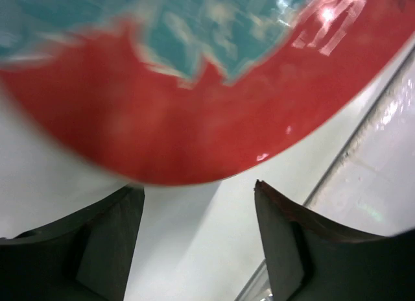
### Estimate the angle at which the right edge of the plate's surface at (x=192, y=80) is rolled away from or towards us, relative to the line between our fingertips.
Away by 29°

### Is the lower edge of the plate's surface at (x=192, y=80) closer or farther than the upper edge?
Farther

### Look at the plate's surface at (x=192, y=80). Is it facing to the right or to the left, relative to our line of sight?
Right

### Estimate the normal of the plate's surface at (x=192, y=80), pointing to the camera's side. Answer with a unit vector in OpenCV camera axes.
x=0.48, y=0.48, z=-0.74

